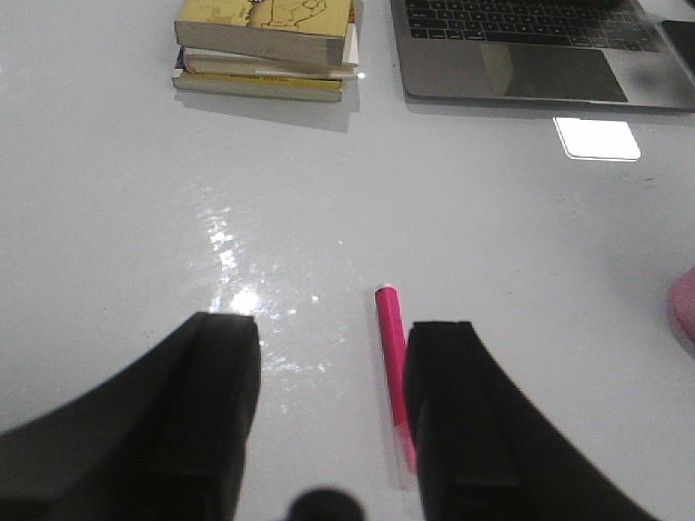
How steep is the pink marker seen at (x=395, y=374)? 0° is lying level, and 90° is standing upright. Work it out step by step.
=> Ends: upper (x=386, y=284); lower (x=405, y=473)
Axis, lower to upper (right, down, forward): [-0.06, -0.91, 0.40]
Up: [0.10, -0.55, -0.83]
Result: 9 degrees.
